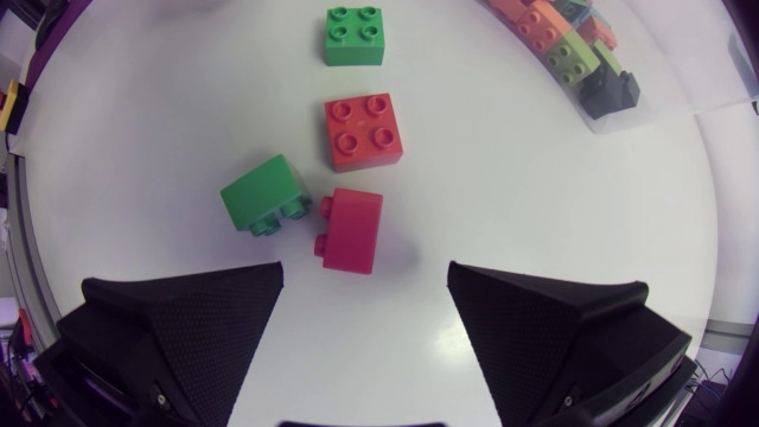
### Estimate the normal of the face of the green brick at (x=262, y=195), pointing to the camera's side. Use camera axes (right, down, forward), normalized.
x=0.09, y=-0.08, z=-0.99

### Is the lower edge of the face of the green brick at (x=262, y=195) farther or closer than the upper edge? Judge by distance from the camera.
Closer.

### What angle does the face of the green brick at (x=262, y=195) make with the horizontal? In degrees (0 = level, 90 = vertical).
1 degree.

